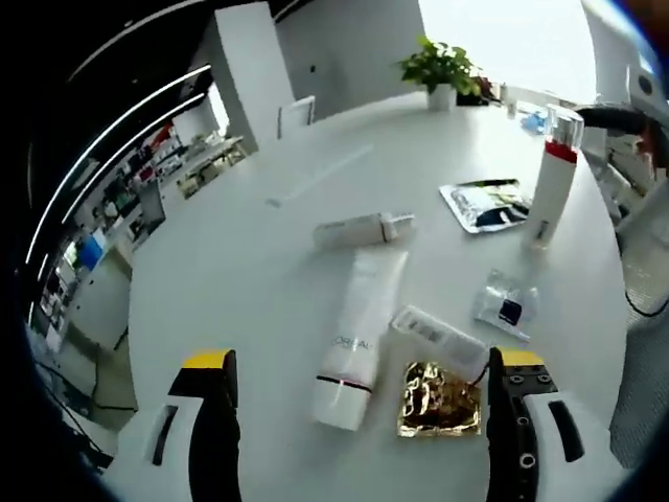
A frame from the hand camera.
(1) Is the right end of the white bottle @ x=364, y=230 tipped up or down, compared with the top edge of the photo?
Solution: Up.
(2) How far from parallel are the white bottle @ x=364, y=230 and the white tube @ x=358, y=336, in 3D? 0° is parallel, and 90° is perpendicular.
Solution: 74°.
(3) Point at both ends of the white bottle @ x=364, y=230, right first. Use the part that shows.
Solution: x=415, y=222 and x=314, y=239
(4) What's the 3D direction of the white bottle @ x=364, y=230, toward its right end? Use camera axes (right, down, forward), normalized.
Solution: [0.97, -0.16, -0.21]
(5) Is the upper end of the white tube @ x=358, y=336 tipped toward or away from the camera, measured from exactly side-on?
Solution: Away.
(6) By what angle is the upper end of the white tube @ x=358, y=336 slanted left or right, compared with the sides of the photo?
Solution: Right by 17°.
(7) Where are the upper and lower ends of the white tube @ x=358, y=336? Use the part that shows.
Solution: x=384, y=245 and x=330, y=425
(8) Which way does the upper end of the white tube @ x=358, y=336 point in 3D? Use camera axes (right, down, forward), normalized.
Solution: [0.33, -0.64, 0.70]
